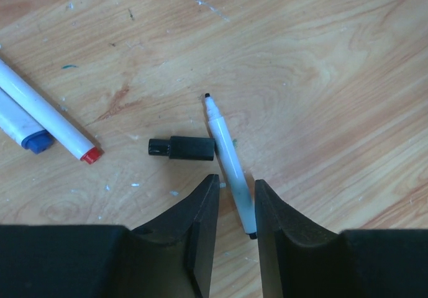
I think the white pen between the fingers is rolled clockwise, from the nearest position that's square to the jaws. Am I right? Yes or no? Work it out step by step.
Ends: upper x=207, y=93; lower x=256, y=238
Axis, lower to upper (right, down, forward): (-0.32, -0.94, -0.09)
Fingers: (0.07, -0.76, 0.65)
Result: no
